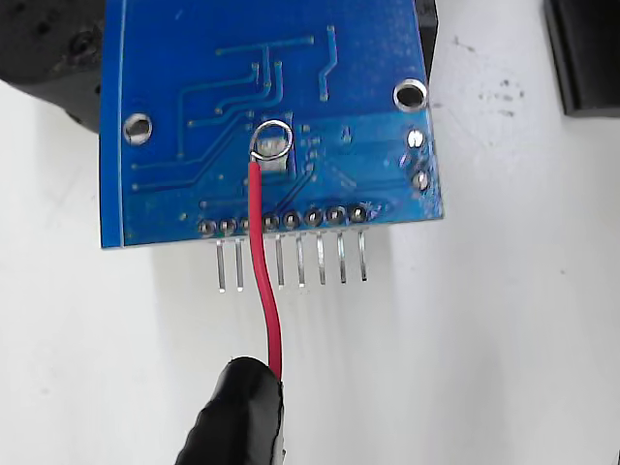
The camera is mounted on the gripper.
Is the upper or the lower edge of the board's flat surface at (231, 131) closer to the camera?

lower

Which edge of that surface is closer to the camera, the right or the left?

right

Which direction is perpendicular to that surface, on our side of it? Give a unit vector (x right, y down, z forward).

(-0.12, -0.11, -0.99)

